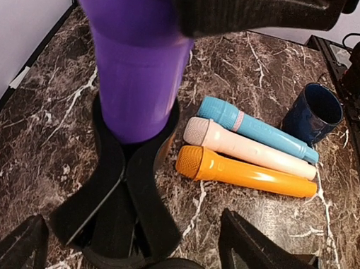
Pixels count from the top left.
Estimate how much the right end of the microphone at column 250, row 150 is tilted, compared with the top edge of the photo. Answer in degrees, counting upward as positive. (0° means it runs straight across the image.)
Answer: -20
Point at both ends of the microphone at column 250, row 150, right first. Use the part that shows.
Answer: column 315, row 174 and column 186, row 127
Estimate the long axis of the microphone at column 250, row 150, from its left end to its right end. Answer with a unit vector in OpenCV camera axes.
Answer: [0.93, 0.35, 0.07]
